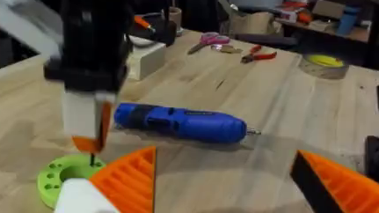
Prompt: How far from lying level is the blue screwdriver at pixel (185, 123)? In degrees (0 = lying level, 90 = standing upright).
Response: 2 degrees

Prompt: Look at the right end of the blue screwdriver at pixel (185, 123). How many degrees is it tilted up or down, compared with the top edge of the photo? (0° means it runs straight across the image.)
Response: down by 9 degrees

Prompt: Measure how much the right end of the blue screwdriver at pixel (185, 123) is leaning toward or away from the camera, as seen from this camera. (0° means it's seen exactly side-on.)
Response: toward by 5 degrees

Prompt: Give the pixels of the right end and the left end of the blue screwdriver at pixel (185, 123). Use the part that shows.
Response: (260, 135) and (114, 112)

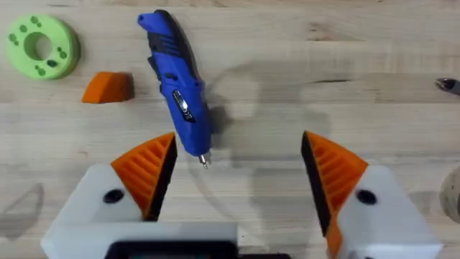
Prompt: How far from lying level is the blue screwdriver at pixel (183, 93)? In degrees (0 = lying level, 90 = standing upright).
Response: 3 degrees

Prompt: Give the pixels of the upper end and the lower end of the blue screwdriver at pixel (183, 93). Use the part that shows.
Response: (156, 10) and (207, 168)

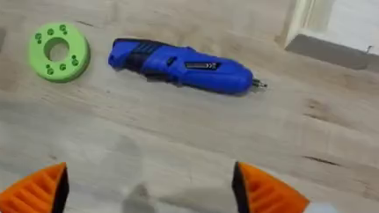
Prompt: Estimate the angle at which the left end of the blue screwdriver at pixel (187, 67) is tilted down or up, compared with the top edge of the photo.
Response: up by 13 degrees

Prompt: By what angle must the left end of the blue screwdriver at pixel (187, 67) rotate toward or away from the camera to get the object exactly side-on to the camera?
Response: turn it toward the camera by 3 degrees

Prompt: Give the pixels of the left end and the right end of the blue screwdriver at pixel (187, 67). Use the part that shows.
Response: (110, 49) and (267, 85)

